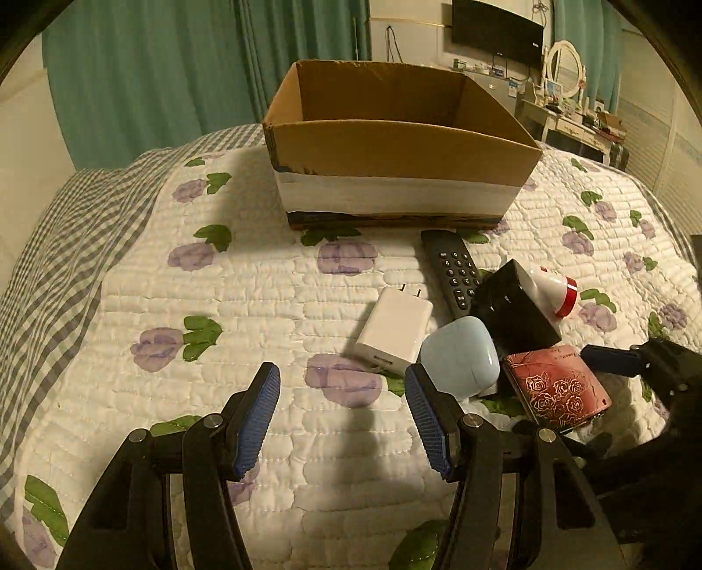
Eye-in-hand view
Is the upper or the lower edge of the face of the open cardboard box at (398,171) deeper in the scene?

lower

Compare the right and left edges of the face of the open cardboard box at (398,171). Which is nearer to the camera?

left

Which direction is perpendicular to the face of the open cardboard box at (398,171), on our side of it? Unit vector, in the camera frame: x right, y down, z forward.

x=0.07, y=0.86, z=-0.51

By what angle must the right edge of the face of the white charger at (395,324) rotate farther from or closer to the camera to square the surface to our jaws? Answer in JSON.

{"turn": "farther", "degrees": 1}

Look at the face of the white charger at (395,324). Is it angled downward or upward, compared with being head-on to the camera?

up

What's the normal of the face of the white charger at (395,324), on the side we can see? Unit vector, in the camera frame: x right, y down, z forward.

x=0.04, y=-0.68, z=-0.73

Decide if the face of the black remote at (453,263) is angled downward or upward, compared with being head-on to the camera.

up

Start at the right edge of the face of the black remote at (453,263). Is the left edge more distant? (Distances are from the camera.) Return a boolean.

false

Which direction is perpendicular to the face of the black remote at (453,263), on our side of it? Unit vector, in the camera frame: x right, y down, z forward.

x=0.09, y=-0.62, z=-0.78

